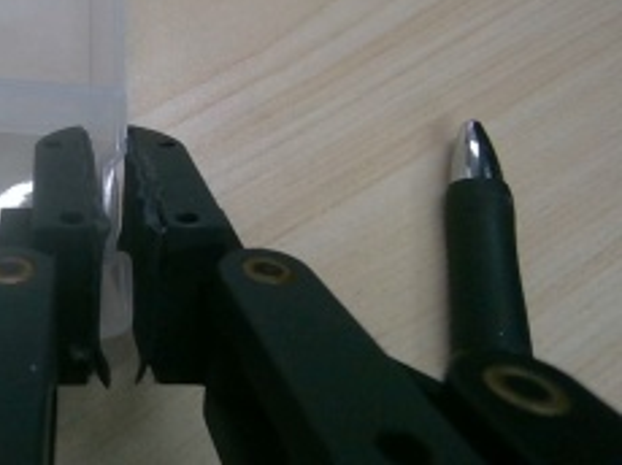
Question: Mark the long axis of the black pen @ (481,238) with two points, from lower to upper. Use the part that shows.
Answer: (492,360) and (470,122)

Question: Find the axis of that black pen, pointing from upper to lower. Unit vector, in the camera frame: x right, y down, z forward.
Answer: x=-0.07, y=0.92, z=-0.38

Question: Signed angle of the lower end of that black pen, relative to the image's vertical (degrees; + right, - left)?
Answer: 5

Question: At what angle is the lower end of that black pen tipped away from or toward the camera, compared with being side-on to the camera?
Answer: Toward by 23°.

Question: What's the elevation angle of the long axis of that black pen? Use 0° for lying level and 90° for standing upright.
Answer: 0°.

